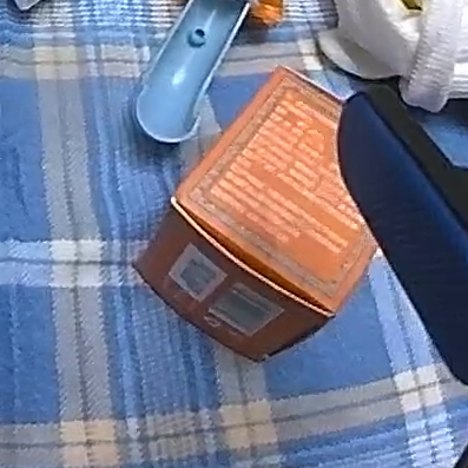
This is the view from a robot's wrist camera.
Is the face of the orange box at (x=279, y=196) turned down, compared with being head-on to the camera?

no

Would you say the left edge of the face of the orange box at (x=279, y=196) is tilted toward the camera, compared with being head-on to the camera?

yes

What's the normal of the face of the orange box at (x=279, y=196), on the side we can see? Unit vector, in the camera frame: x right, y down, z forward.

[0.25, -0.36, -0.90]

